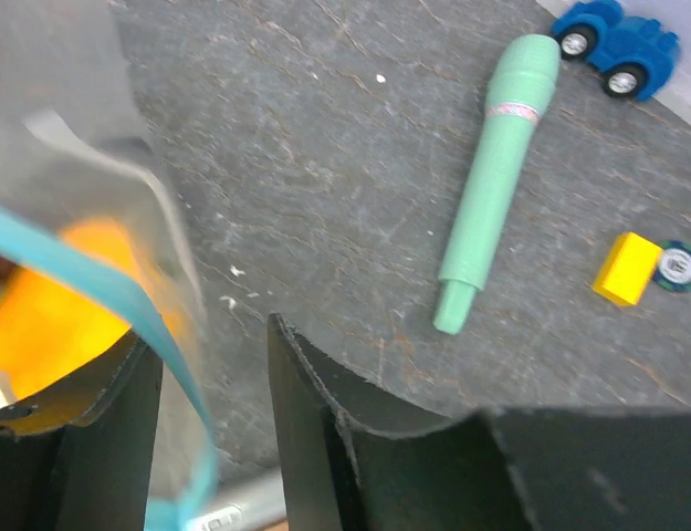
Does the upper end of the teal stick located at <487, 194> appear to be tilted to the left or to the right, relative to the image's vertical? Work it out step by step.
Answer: Ends: upper <534, 35>; lower <445, 332>
Result: To the right.
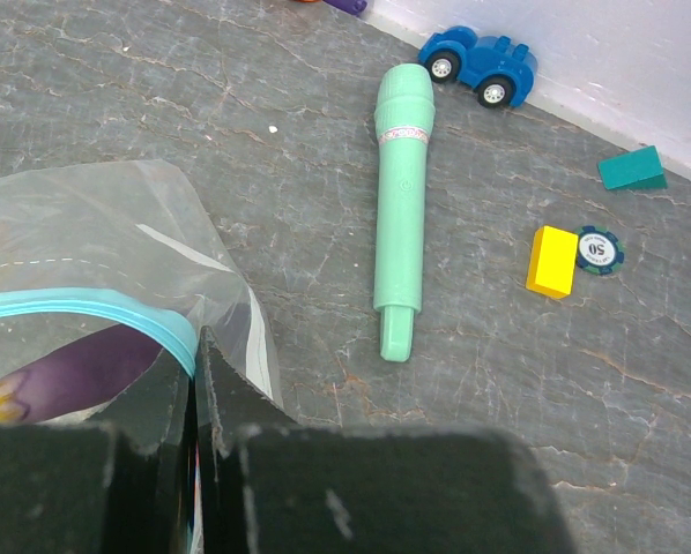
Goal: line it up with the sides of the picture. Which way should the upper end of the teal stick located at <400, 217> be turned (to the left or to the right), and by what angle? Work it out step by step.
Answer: Ends: upper <407, 63>; lower <393, 361>
Result: Turn it to the left by 3 deg.
